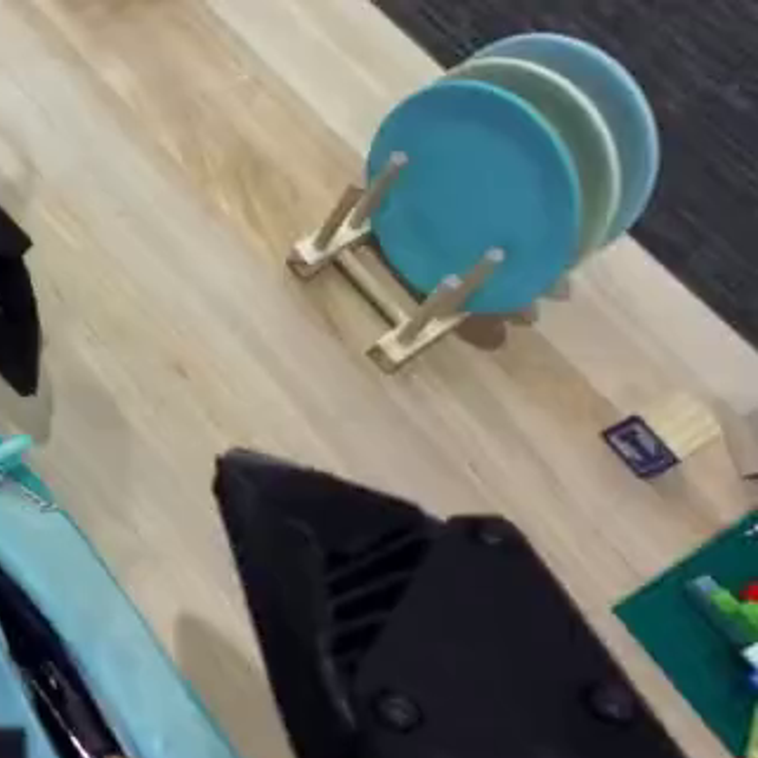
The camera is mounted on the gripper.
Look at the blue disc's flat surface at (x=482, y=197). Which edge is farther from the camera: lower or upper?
Lower

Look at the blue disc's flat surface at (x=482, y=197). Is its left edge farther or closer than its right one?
Farther

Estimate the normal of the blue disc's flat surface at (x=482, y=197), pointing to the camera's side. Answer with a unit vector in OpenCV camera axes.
x=-0.65, y=0.40, z=-0.64

